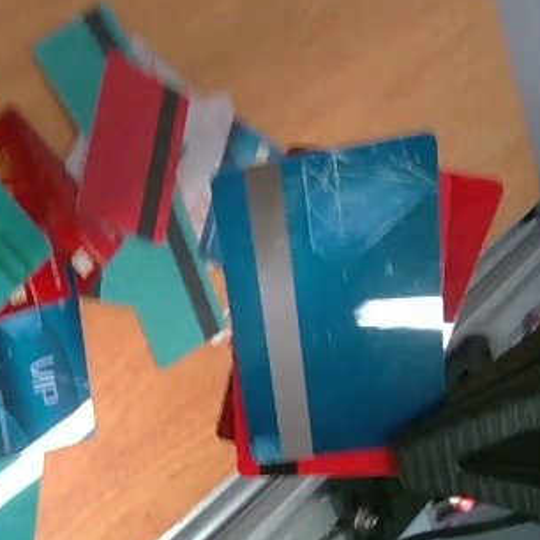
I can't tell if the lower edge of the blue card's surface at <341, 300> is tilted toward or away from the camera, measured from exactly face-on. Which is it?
Away
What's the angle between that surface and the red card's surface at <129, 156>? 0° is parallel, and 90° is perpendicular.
47°
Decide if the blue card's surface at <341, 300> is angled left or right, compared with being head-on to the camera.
Right
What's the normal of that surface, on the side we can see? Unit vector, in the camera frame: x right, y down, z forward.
(0.08, 0.28, -0.96)
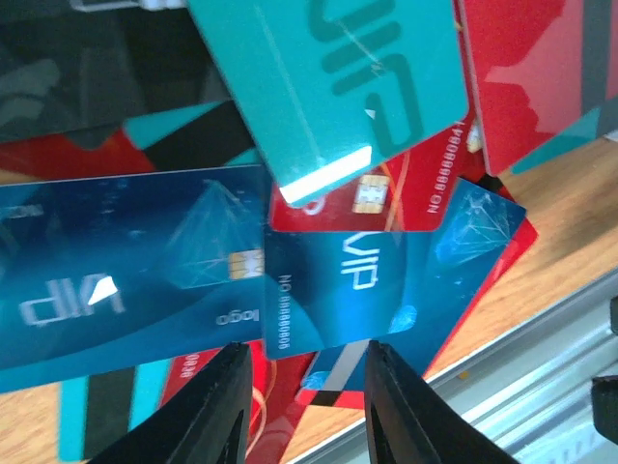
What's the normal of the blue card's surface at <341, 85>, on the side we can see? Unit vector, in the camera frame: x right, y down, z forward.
(0.33, 0.43, -0.84)
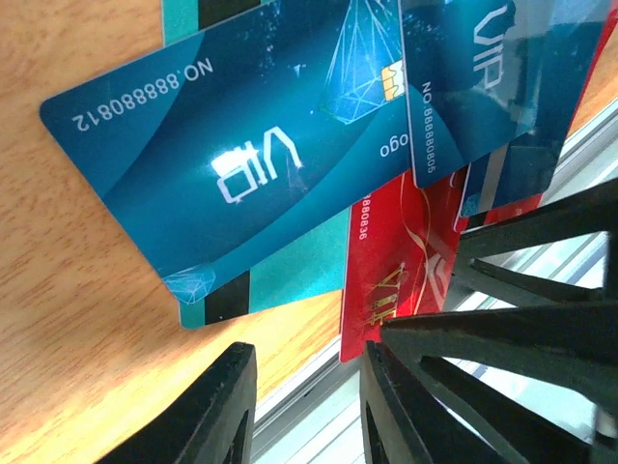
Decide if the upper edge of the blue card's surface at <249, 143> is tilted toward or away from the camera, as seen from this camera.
Toward
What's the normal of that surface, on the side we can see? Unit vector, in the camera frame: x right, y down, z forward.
(0.49, 0.44, -0.75)
